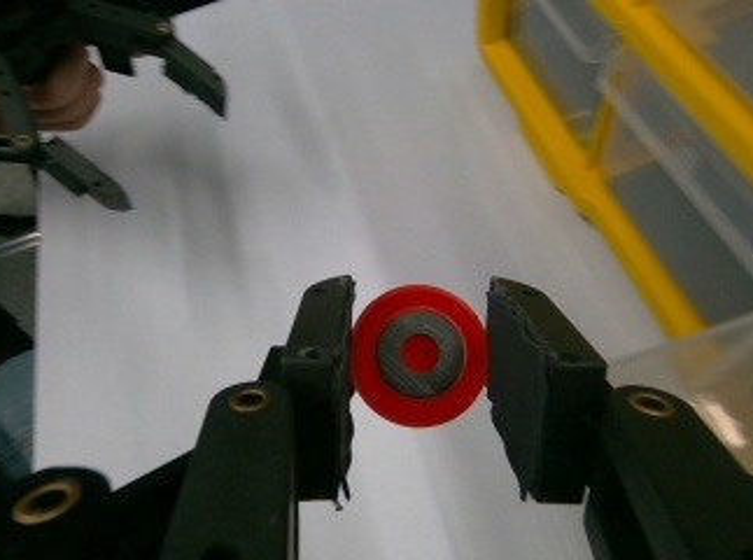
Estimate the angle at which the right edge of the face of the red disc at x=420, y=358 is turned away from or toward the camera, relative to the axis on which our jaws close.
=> 0 degrees
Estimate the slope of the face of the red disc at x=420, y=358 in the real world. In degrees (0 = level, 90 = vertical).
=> 23 degrees
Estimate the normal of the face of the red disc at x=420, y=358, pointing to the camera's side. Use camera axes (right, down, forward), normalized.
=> [0.03, -0.14, -0.99]
